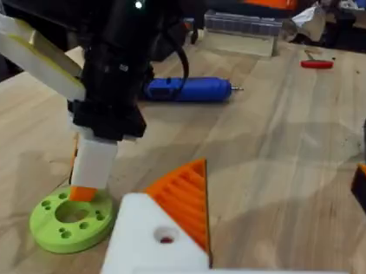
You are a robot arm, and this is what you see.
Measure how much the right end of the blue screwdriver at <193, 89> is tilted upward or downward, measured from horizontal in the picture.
0°
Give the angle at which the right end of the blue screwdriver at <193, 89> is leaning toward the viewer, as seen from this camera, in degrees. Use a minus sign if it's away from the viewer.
1
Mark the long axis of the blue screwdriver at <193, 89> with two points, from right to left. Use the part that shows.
<242, 89> and <144, 89>
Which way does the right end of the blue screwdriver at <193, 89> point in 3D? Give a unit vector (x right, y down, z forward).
x=1.00, y=-0.01, z=-0.05
